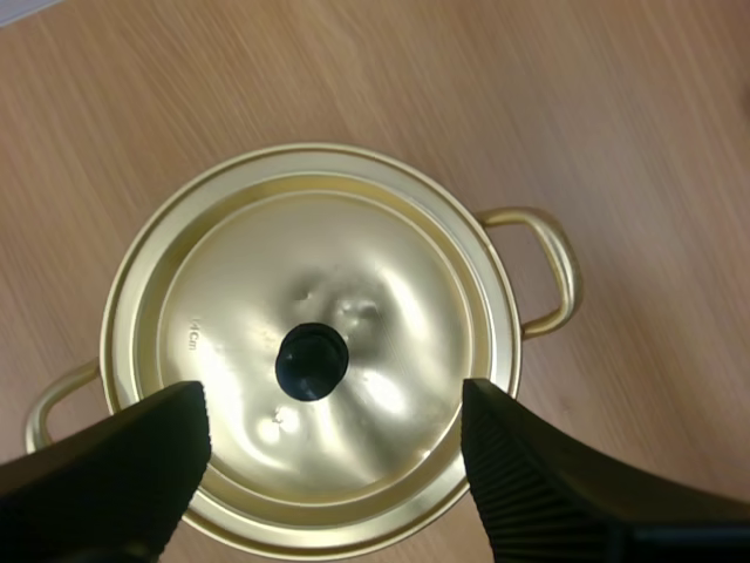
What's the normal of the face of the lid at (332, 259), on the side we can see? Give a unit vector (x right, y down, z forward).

(-0.03, -0.04, -1.00)

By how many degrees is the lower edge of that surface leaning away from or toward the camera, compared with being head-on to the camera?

toward by 5 deg

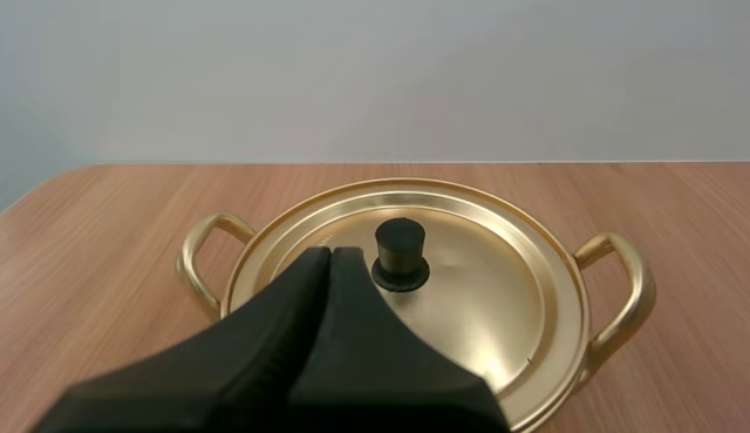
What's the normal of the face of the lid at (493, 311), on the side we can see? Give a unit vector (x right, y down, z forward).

(-0.07, -0.80, -0.60)

